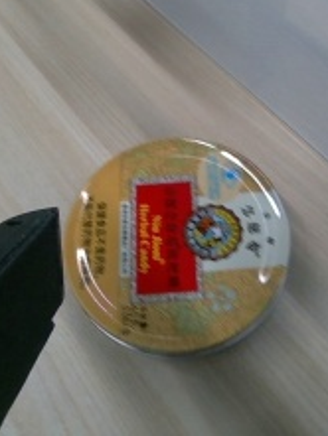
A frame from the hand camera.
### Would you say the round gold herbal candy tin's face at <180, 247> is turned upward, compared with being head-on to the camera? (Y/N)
Y

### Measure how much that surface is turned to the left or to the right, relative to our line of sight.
4 degrees left.

